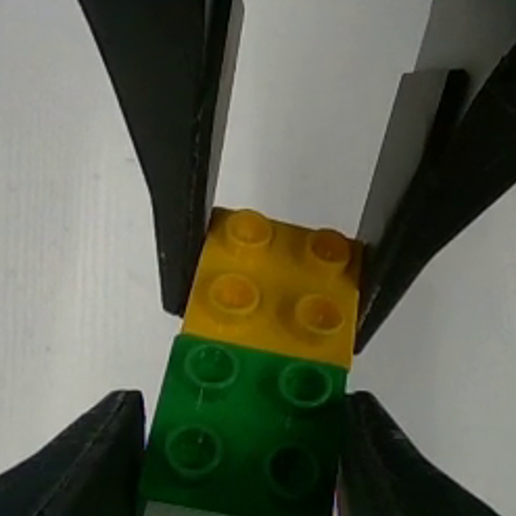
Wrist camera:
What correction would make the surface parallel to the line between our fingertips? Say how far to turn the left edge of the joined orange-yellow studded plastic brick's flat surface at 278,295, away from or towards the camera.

turn it 8° away from the camera

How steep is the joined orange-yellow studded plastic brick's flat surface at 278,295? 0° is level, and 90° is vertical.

19°

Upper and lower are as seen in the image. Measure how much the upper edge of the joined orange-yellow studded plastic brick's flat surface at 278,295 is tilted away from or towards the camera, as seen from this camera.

37° away

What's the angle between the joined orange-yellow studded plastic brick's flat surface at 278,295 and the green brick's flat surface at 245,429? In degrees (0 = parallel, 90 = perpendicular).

8°

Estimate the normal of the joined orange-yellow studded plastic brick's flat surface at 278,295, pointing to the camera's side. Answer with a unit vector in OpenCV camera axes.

(0.14, -0.63, -0.77)

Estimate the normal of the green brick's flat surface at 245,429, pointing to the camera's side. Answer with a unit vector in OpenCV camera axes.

(0.14, -0.52, -0.84)

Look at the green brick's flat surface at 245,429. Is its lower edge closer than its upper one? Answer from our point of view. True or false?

true

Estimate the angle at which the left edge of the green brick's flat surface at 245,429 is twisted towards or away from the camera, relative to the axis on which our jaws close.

8° towards

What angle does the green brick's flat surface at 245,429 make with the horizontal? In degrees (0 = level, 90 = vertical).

12°

